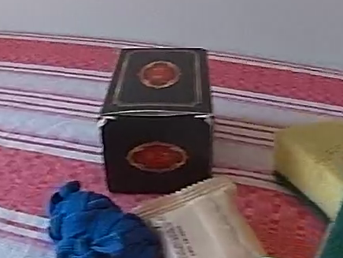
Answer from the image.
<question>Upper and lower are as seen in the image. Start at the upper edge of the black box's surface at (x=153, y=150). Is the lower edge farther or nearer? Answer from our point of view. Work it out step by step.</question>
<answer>Normal (right, down, forward): [0.00, 0.43, -0.90]
Result: Farther</answer>
